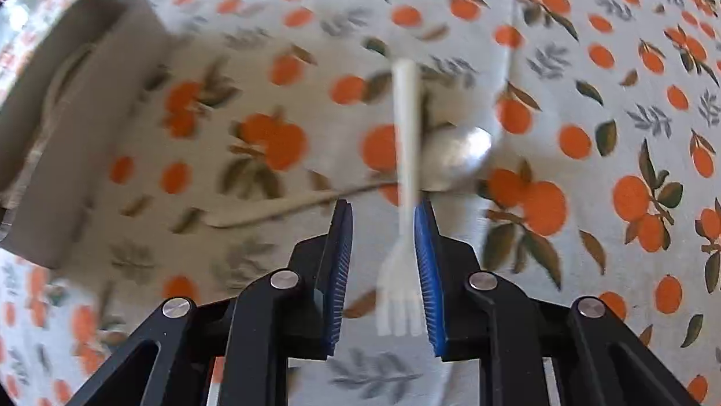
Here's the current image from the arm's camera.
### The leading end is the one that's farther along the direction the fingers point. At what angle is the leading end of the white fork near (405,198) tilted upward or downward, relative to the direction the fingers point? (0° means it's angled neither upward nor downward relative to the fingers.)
Upward by 47 degrees.

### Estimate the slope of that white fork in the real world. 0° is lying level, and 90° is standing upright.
4 degrees.

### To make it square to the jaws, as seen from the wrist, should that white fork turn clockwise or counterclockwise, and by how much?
Turn it counterclockwise by 5 degrees.

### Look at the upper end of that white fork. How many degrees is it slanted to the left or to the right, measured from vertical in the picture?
To the right by 3 degrees.

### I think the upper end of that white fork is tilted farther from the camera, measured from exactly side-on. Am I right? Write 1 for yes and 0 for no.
1

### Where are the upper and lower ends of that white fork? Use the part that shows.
(410,59) and (398,335)

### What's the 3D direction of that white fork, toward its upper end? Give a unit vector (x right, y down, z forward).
(0.09, -0.96, 0.27)

